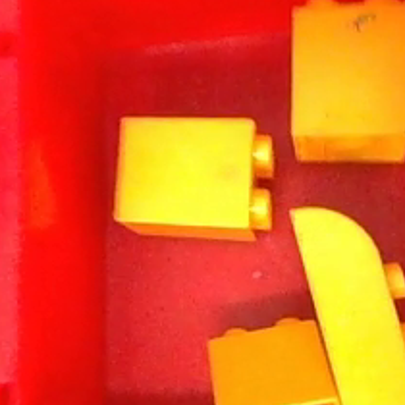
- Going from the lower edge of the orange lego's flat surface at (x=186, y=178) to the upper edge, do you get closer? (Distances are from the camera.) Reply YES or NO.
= NO
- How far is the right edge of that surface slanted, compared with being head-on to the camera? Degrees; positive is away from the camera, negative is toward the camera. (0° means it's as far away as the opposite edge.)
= -8
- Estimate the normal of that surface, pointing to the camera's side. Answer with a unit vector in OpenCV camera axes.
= (-0.11, -0.13, -0.99)
